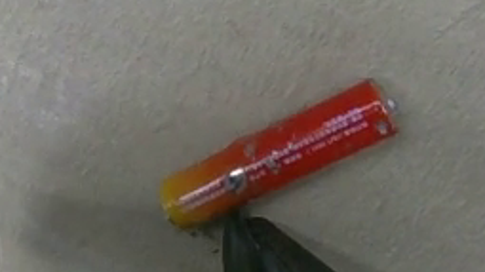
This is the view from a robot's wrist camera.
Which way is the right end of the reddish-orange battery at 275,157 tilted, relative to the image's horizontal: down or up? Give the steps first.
Ends: right 390,104; left 164,209
Result: up
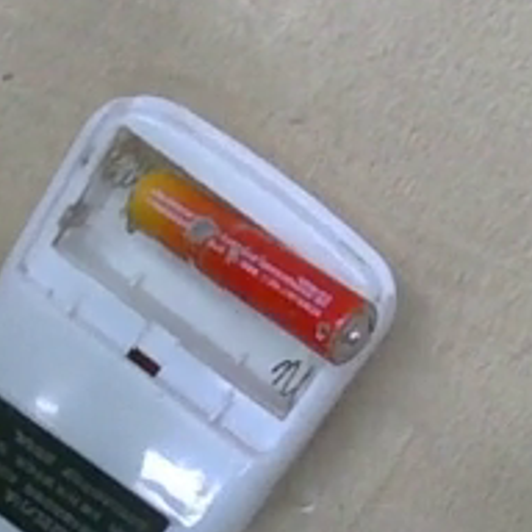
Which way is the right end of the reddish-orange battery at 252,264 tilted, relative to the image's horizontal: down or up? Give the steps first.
Ends: right 366,342; left 135,184
Result: down
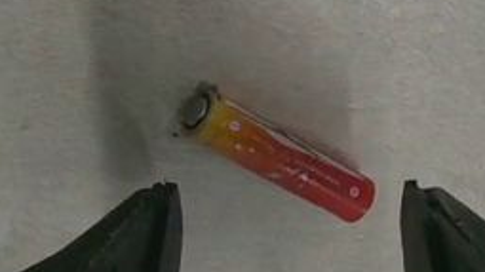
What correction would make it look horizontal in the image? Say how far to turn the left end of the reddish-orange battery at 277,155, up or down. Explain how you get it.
Ends: left 183,104; right 371,206
Result: turn it down by 28°
